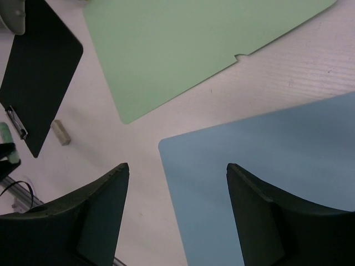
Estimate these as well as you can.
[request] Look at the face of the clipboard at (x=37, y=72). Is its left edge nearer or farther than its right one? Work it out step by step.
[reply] Normal (right, down, forward): x=-0.52, y=0.12, z=-0.85
Result: Farther
